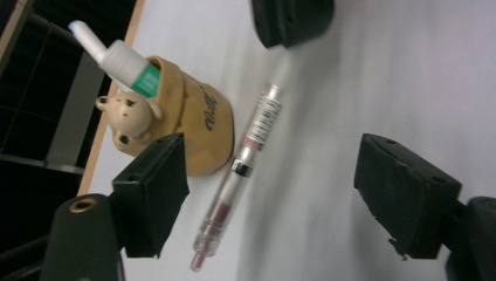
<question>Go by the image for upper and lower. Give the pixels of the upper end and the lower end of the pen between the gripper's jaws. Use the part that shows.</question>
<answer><278, 86> and <194, 270></answer>
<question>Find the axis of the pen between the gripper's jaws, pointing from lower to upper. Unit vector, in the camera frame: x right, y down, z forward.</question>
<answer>[0.41, -0.91, -0.09]</answer>
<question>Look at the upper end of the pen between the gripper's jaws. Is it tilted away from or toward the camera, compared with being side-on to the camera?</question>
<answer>toward the camera</answer>
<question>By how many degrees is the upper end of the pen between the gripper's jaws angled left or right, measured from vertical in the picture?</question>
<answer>24° right</answer>
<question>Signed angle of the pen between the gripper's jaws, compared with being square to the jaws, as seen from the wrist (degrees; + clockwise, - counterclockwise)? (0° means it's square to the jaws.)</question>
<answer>25</answer>
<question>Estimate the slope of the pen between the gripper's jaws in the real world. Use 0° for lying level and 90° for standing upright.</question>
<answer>5°</answer>
